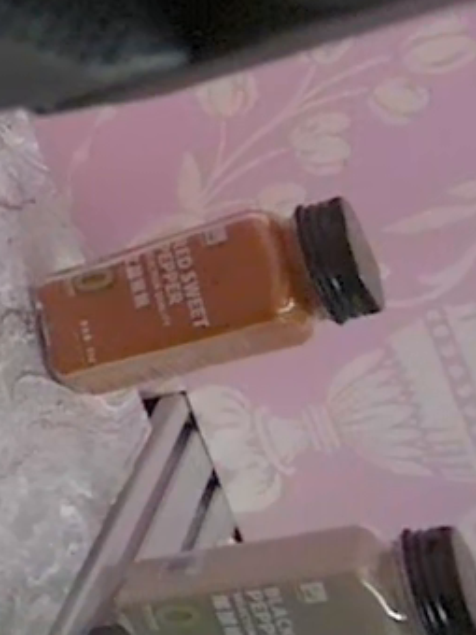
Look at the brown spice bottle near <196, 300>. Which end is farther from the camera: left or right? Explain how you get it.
Ends: right <369, 246>; left <43, 347>
Axis, left to right (right, down, forward): x=0.93, y=-0.31, z=-0.22
Result: the left end

